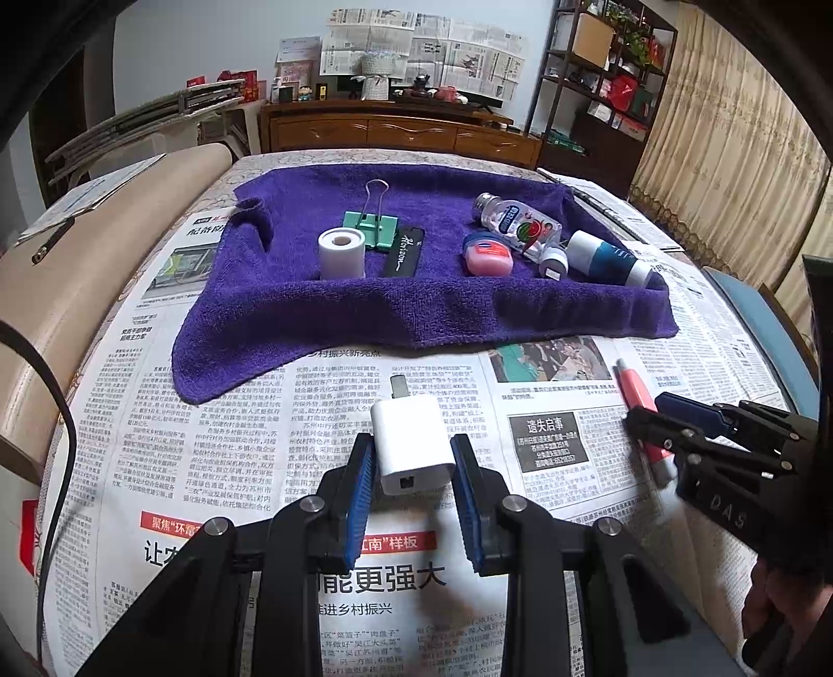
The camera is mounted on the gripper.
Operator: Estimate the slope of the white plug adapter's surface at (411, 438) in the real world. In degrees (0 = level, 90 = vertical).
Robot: 5 deg
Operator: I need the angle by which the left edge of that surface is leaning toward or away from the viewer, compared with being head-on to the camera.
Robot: 2 deg toward
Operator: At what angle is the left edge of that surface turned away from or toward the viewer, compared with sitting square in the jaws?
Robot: 1 deg toward
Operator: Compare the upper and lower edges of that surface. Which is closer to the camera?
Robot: lower
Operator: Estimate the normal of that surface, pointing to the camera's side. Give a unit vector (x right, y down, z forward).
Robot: x=0.05, y=-0.64, z=-0.77
